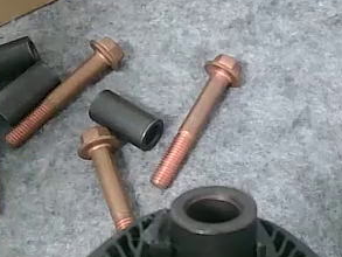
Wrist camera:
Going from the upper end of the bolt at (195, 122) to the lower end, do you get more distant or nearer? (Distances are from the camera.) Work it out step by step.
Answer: Ends: lower (157, 186); upper (233, 58)
Axis, upper to lower (right, down, forward): x=-0.50, y=0.83, z=-0.24
Result: nearer
